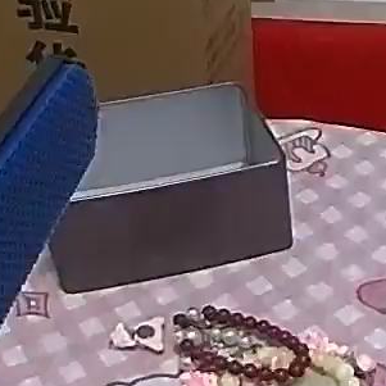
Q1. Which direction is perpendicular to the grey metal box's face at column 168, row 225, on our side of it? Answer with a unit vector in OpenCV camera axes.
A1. [0.24, 0.59, -0.78]

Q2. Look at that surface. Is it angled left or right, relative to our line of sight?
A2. Right.

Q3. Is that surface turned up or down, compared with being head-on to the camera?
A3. Down.

